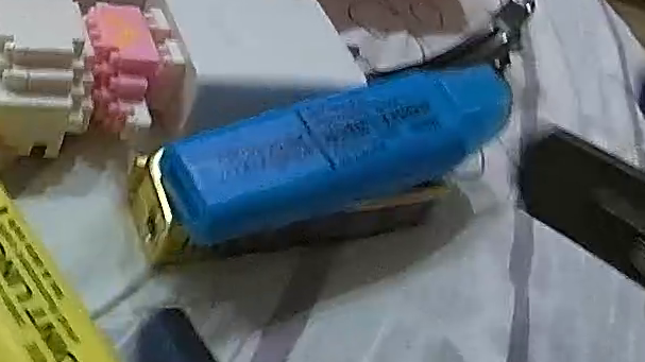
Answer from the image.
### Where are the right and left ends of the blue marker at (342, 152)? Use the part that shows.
(509, 90) and (168, 208)

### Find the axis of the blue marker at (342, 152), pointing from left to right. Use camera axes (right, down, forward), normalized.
x=0.78, y=-0.25, z=0.58

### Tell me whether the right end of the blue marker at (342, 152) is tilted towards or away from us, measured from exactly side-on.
Away

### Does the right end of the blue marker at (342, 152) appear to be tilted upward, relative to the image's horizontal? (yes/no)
Yes

